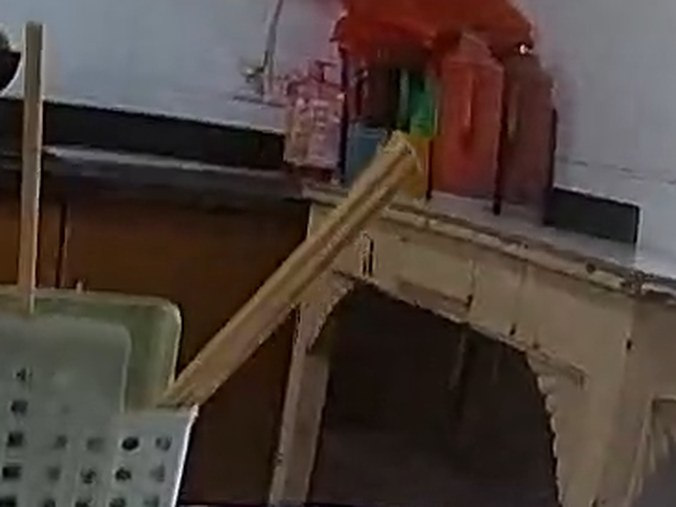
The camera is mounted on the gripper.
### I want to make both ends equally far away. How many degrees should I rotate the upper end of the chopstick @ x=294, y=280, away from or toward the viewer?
Turn it away from the viewer by 8°.

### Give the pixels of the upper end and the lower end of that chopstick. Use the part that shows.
x=415, y=144 and x=169, y=413

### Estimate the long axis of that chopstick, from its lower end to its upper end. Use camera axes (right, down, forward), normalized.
[0.69, -0.72, -0.09]

